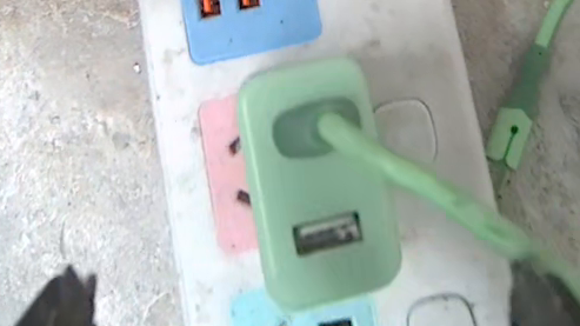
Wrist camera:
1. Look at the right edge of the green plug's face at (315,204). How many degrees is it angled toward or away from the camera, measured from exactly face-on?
Away by 5 degrees
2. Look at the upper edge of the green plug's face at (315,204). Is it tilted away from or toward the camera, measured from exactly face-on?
Toward
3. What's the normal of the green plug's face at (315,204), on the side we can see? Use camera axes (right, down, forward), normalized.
x=0.05, y=0.16, z=-0.99
